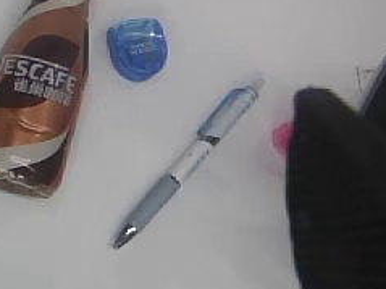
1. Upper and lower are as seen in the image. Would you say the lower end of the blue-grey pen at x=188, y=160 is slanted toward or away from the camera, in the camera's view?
Toward
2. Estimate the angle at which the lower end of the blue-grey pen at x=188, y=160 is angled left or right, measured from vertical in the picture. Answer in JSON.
{"direction": "left", "degrees": 40}
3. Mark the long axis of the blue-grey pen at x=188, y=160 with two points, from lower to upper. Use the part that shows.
x=115, y=248 and x=258, y=76
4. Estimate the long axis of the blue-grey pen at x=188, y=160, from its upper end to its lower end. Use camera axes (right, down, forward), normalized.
(-0.62, 0.72, -0.30)
